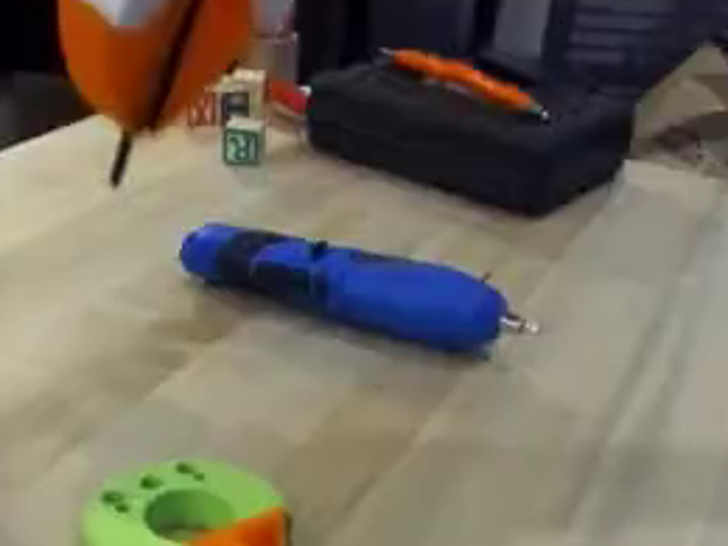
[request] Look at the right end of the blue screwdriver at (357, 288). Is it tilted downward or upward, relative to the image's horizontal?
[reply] Downward.
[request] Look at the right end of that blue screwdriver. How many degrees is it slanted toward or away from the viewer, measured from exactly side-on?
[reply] Toward the viewer by 22 degrees.
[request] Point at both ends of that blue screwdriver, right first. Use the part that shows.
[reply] (532, 334) and (183, 242)
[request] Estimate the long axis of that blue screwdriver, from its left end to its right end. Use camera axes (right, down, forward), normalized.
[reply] (0.90, 0.23, -0.36)
